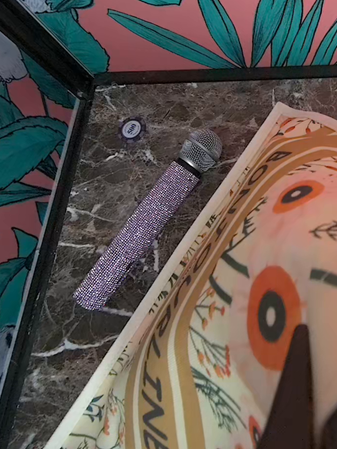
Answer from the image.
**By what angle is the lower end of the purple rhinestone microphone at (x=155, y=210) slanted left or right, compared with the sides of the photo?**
37° left.

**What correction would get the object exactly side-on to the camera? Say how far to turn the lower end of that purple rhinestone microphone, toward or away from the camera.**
Turn it 7° toward the camera.

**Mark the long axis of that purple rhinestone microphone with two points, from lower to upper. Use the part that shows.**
(x=82, y=306) and (x=214, y=133)

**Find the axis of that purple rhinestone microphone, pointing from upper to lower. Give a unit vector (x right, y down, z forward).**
(-0.58, 0.81, 0.12)

